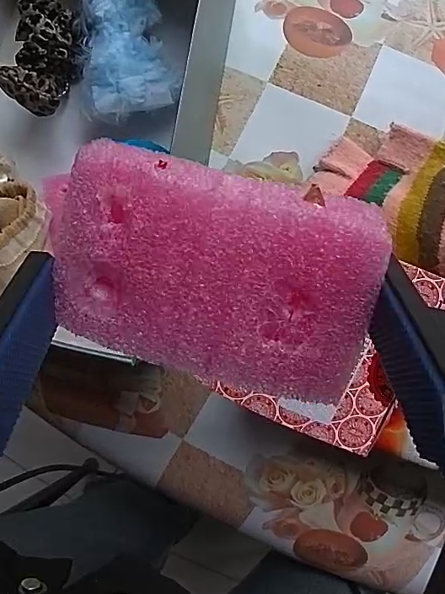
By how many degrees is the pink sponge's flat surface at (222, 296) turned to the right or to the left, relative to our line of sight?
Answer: 8° left
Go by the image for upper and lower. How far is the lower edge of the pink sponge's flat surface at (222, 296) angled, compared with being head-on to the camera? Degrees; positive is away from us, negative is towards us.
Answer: 20
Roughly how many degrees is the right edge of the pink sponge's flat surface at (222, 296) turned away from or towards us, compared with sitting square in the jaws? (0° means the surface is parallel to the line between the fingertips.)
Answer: 8° towards
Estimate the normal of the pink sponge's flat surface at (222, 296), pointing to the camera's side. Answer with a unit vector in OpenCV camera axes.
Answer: x=-0.12, y=0.35, z=-0.93
